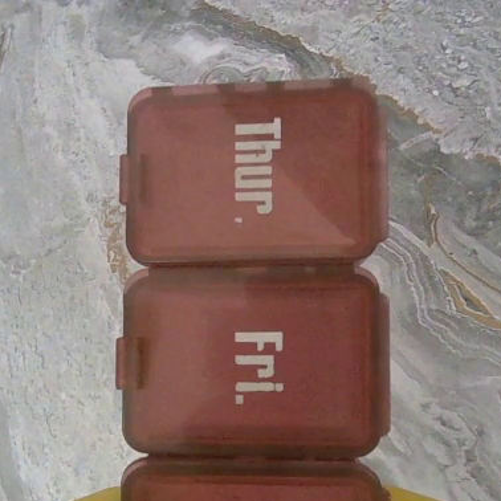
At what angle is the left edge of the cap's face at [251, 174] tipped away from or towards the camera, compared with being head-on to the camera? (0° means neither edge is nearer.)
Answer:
7 degrees away
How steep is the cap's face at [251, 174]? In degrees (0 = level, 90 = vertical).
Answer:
26 degrees
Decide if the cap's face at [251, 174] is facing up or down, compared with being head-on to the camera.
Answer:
Up
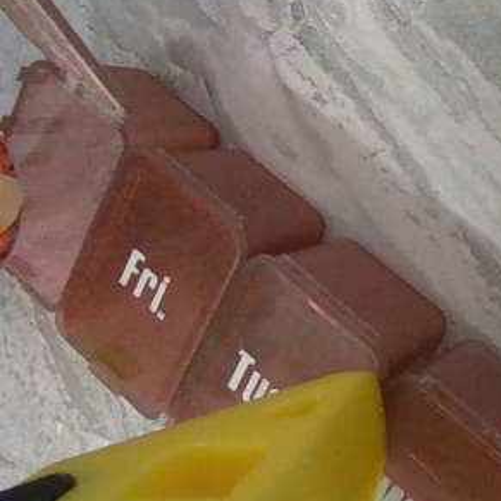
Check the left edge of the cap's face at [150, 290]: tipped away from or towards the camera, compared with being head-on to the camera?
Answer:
Away
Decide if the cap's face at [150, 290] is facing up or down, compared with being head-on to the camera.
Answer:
Down
